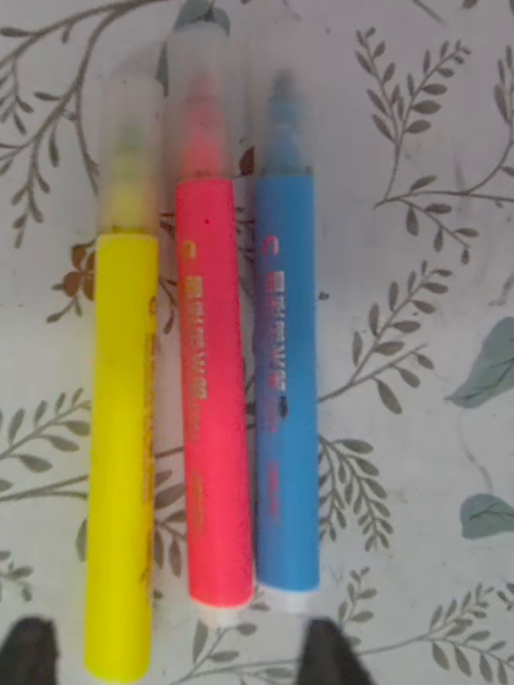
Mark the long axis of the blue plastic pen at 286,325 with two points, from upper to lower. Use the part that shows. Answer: 284,71 and 288,596
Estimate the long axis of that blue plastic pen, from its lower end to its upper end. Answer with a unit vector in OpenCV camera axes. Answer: x=0.00, y=-1.00, z=-0.02
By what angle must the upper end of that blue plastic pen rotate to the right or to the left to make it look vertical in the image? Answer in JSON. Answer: {"turn": "none", "degrees": 0}
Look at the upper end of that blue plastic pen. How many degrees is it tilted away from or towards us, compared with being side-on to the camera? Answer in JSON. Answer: {"direction": "none", "degrees": 0}
